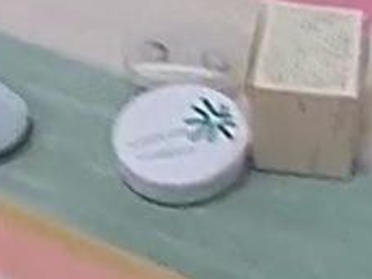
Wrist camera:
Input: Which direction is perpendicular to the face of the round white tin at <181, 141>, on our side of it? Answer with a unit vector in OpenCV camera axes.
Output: (-0.06, -0.65, -0.76)
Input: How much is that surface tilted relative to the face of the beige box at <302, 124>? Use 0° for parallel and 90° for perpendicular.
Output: 87°.
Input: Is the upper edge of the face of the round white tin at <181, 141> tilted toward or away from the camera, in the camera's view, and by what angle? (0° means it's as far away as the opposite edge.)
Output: Away from the camera by 40°.
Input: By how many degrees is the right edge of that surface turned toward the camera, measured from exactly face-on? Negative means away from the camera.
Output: 5
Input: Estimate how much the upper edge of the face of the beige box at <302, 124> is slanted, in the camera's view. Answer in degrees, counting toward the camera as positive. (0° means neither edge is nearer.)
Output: 45
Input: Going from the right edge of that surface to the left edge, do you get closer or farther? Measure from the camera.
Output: Farther.
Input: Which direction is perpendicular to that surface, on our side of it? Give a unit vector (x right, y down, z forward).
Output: (-0.22, 0.72, -0.66)
